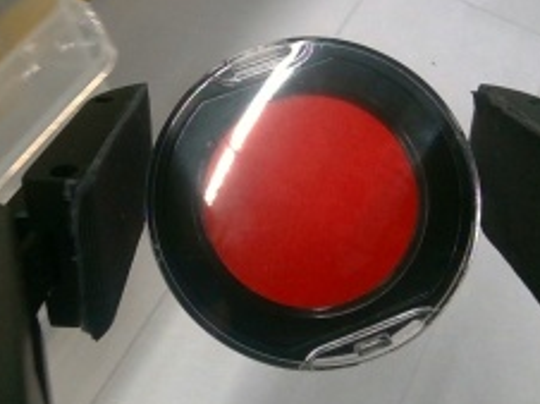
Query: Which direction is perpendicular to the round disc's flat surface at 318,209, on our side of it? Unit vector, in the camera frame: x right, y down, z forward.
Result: (0.00, -0.13, -0.99)
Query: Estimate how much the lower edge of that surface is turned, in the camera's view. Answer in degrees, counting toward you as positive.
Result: 6
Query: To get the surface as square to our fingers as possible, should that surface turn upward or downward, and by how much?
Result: turn it down by 28 degrees
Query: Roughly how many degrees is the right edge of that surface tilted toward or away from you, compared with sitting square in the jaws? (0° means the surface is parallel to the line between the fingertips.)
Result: away by 1 degree
